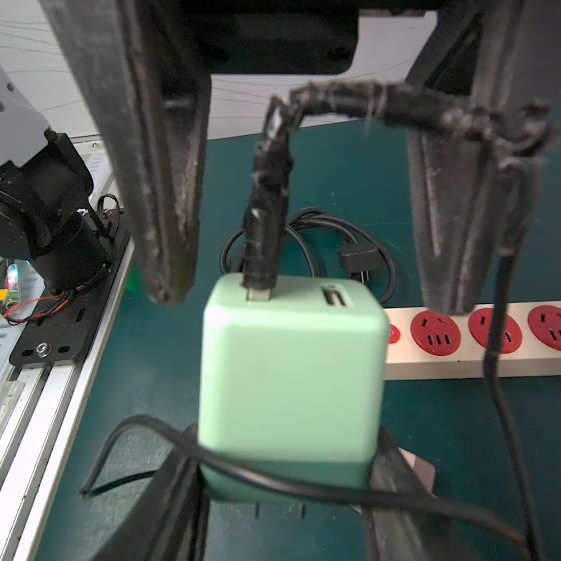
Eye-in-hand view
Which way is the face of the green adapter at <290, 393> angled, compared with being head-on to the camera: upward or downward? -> Downward.
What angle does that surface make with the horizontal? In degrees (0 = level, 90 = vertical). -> 53 deg.
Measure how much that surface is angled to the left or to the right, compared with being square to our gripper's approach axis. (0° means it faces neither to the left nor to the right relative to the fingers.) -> To the right by 2 deg.
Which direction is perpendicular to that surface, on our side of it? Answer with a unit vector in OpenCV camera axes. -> x=0.05, y=0.21, z=-0.98
